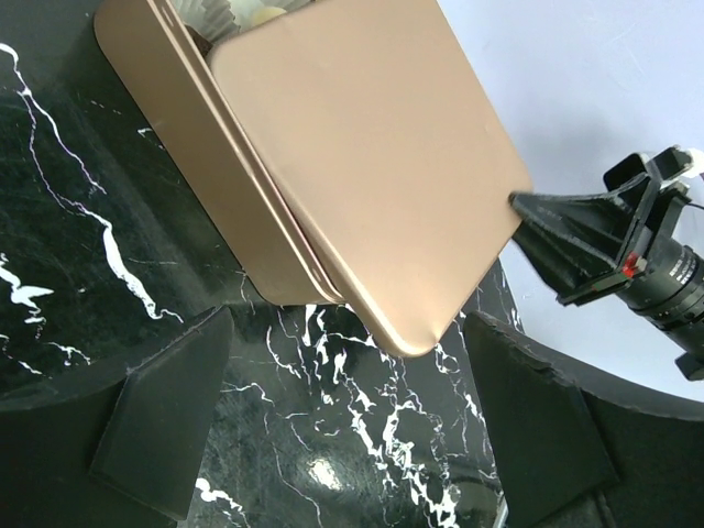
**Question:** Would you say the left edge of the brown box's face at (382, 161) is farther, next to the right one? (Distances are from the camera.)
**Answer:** No.

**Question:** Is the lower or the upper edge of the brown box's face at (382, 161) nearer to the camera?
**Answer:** Lower.

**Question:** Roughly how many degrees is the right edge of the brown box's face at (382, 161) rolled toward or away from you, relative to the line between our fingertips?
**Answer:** Away by 38 deg.

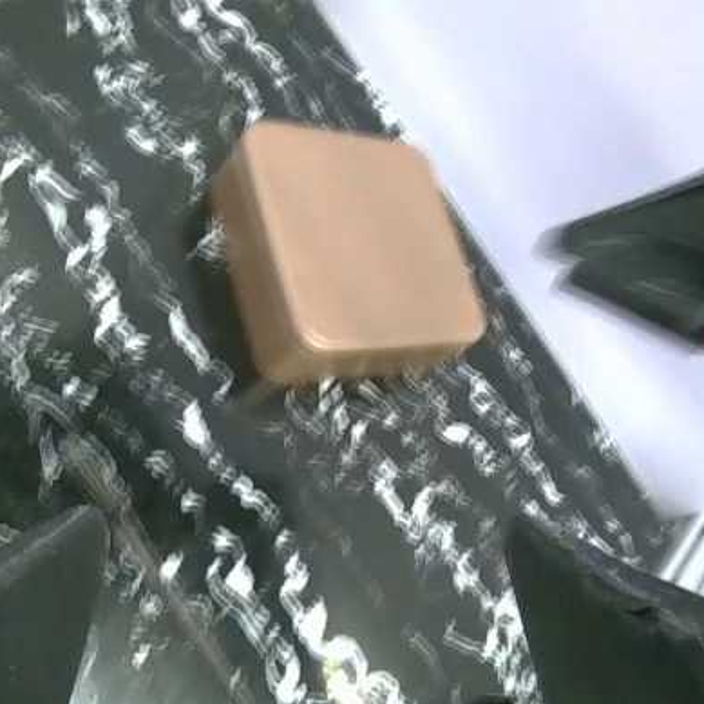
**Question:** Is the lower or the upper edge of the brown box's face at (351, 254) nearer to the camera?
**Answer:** Lower.

